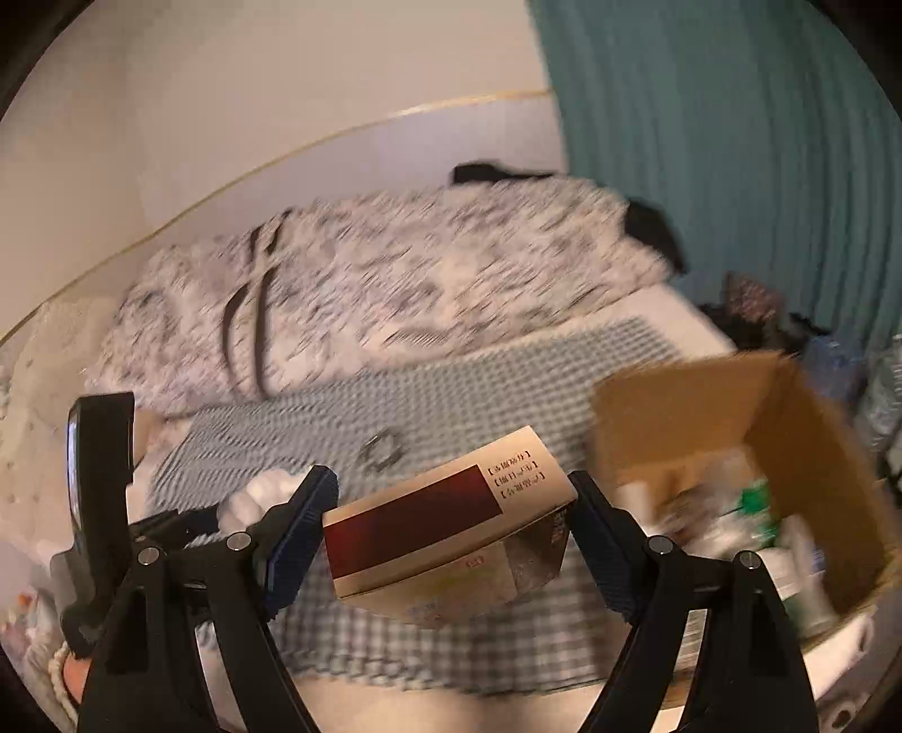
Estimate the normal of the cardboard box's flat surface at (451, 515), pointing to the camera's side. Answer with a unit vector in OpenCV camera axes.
[-0.16, -0.73, -0.67]

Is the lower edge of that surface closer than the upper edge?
yes

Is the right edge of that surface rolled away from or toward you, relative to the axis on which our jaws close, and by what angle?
9° toward me

